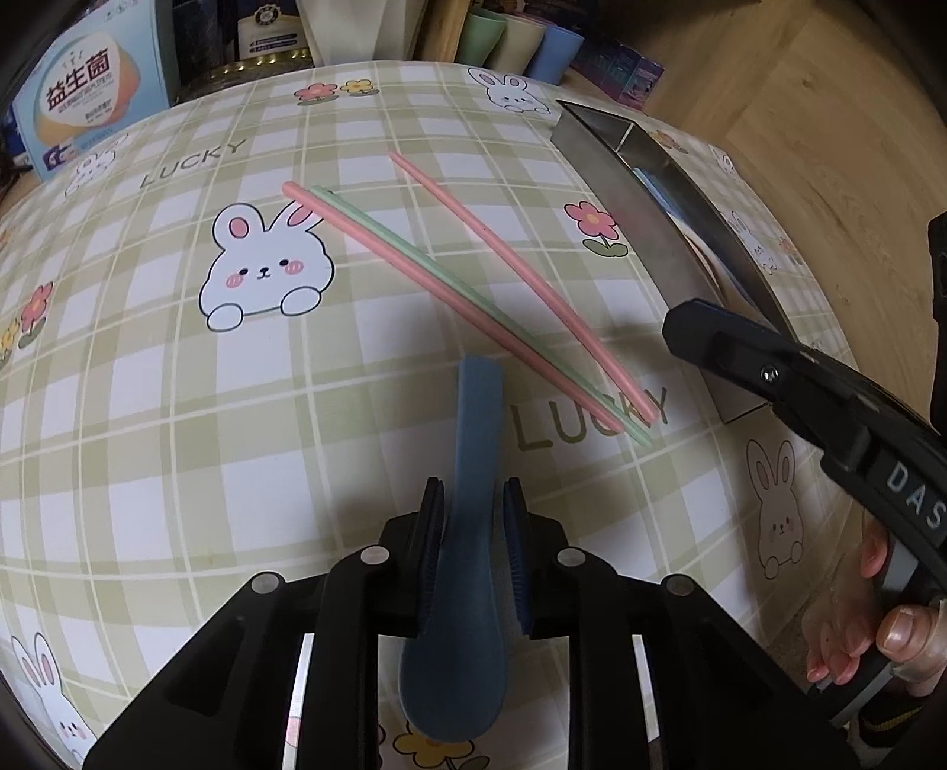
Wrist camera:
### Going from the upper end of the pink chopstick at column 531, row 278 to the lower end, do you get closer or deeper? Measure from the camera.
closer

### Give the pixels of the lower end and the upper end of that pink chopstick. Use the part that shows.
column 656, row 421 and column 390, row 152

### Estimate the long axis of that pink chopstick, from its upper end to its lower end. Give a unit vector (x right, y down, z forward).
x=0.64, y=0.75, z=-0.16

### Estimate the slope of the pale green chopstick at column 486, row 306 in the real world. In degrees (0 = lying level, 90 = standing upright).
0°

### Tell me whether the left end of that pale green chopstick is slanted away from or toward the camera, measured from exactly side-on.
away

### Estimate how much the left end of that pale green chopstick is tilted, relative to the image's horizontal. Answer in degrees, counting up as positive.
37

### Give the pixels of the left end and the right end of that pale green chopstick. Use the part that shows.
column 309, row 186 and column 652, row 443

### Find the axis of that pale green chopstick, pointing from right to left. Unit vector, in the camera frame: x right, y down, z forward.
x=-0.78, y=-0.62, z=0.07

